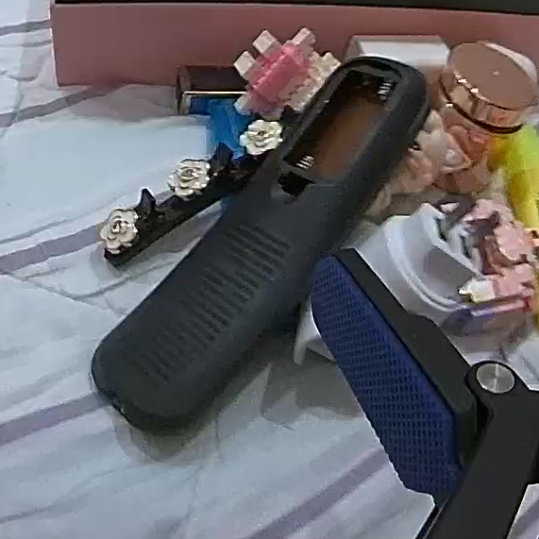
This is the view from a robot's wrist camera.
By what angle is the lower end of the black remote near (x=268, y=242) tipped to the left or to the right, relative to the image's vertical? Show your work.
Ends: lower (x=116, y=409); upper (x=400, y=58)
Result: left by 39 deg
